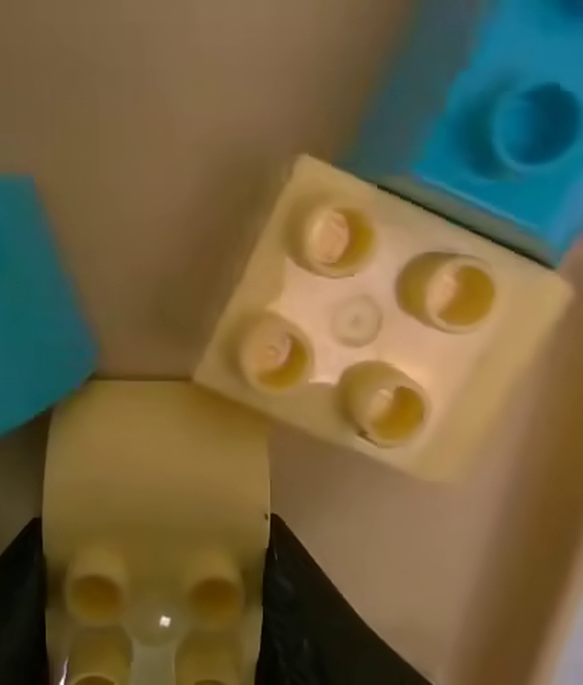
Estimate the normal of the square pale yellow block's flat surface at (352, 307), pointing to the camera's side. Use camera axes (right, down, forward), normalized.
[0.13, 0.17, -0.98]
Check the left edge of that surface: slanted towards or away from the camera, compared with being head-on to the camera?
towards
